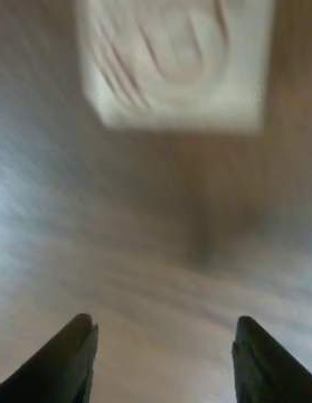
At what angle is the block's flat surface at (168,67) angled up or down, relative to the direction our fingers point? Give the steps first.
Normal (right, down, forward): (-0.21, 0.40, -0.89)
Fingers: (0.02, -0.42, 0.91)
Result: Up by 1°
